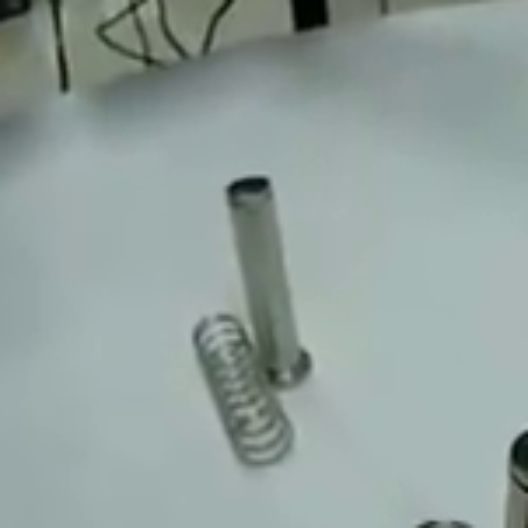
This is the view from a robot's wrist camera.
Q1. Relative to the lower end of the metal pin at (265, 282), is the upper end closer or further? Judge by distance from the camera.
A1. closer

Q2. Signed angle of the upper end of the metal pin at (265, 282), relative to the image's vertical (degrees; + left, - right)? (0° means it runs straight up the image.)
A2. 11

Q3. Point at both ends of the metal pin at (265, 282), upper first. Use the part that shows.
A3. (246, 178) and (287, 387)

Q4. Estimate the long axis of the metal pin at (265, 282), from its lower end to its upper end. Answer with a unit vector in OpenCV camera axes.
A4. [-0.17, -0.86, -0.49]

